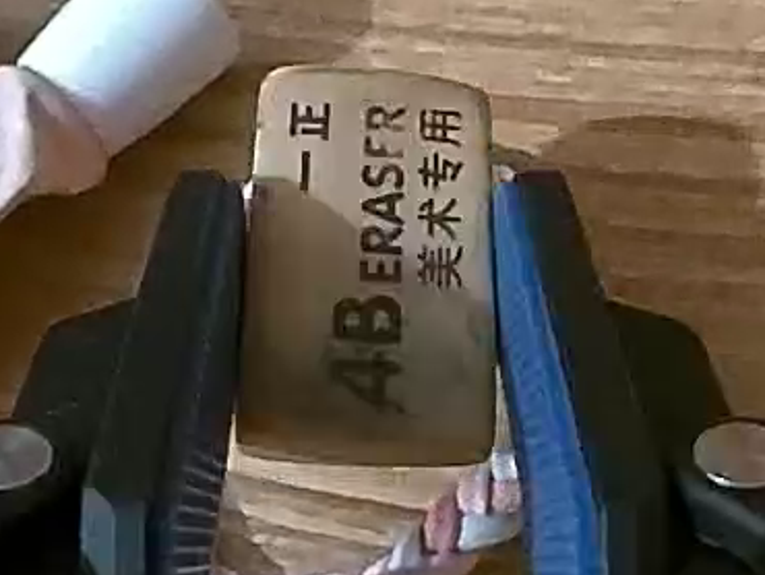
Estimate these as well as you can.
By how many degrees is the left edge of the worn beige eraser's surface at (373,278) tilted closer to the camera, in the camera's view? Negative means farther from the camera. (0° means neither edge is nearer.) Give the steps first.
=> Normal (right, down, forward): [0.11, -0.38, -0.92]
Result: 7
